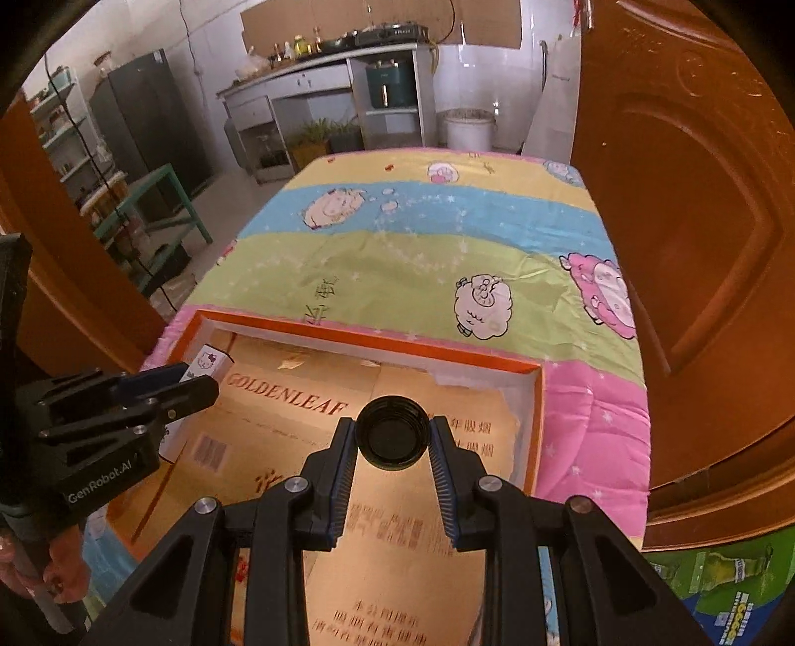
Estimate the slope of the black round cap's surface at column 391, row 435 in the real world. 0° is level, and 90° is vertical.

23 degrees

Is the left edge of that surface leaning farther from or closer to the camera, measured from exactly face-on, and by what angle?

8 degrees farther

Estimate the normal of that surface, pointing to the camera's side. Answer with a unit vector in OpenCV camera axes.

(-0.12, -0.27, -0.96)

